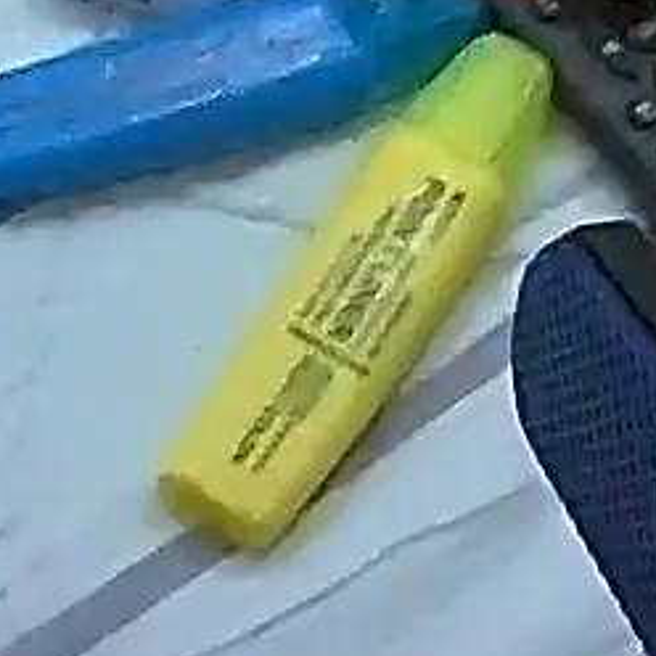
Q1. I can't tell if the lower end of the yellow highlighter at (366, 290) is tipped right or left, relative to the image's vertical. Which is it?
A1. Left

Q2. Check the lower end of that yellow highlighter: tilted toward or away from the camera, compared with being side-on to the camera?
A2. Toward the camera

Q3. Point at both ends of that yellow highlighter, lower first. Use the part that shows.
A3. (201, 533) and (519, 39)

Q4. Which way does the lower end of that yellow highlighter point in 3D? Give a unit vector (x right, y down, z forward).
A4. [-0.48, 0.75, -0.45]

